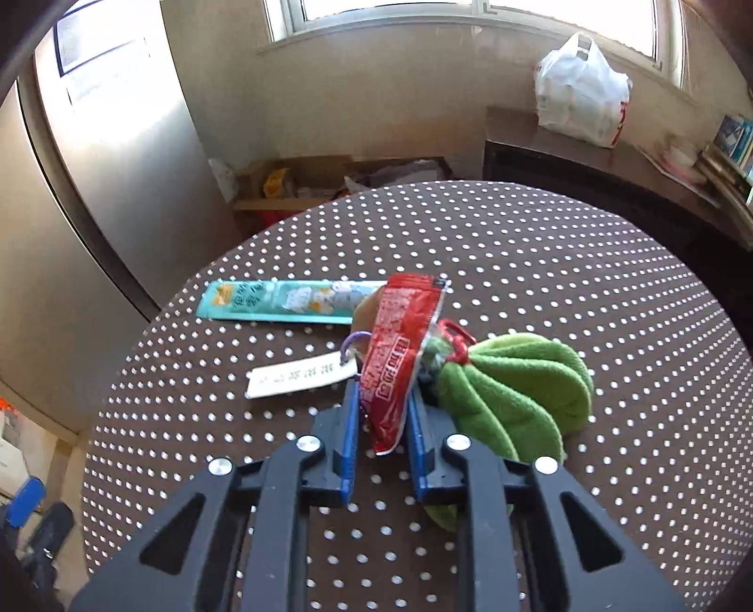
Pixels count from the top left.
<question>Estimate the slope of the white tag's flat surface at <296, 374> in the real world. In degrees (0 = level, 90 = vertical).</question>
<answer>14°</answer>
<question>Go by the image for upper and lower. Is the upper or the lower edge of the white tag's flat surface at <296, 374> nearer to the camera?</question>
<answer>lower</answer>
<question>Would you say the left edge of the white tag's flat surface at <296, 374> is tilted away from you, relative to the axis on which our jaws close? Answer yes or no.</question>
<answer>yes</answer>
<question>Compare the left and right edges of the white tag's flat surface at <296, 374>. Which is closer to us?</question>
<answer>right</answer>
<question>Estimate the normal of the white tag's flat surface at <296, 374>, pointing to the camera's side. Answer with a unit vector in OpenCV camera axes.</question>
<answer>x=-0.16, y=-0.79, z=-0.60</answer>
